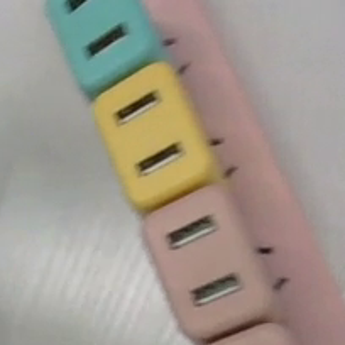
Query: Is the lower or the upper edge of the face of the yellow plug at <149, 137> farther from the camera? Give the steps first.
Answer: Normal (right, down, forward): x=-0.20, y=-0.32, z=-0.93
Result: the upper edge
